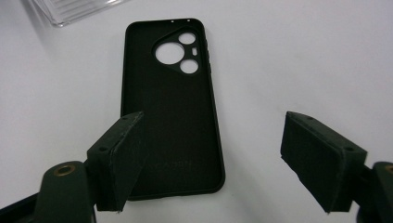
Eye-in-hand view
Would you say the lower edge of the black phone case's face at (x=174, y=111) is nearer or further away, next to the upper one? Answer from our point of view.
nearer
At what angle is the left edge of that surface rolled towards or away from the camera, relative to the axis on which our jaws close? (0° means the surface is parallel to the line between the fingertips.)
towards the camera by 1 degree
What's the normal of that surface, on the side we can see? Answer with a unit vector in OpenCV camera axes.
(0.02, -0.42, -0.91)
